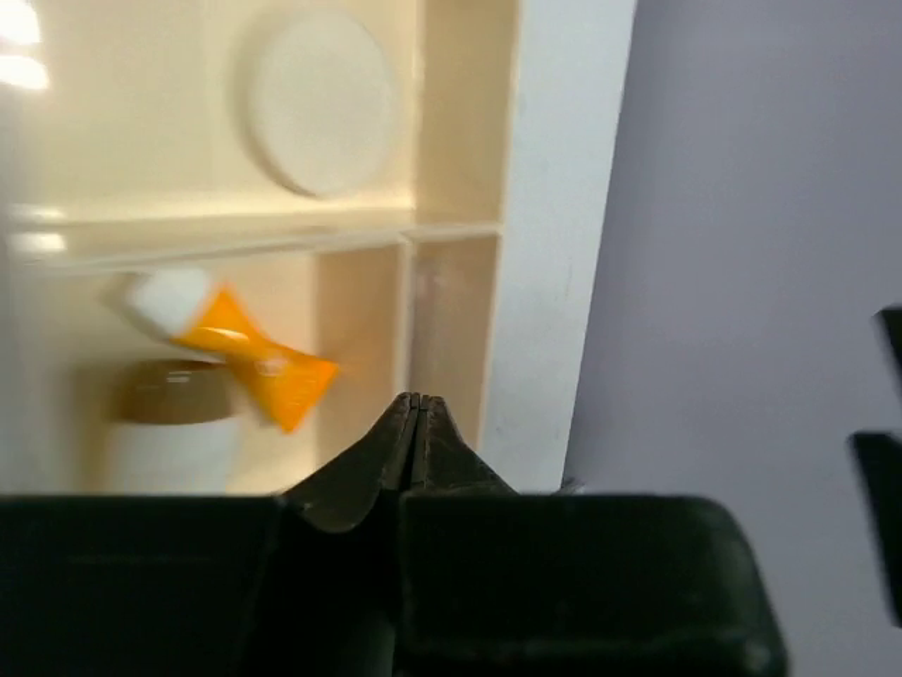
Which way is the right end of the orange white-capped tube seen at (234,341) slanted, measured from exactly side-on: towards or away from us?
away
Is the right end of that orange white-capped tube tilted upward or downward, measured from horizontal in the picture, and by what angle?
39° down
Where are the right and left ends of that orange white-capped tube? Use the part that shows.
(314,405) and (146,270)
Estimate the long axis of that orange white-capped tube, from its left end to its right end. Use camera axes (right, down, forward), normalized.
x=0.45, y=0.58, z=0.68
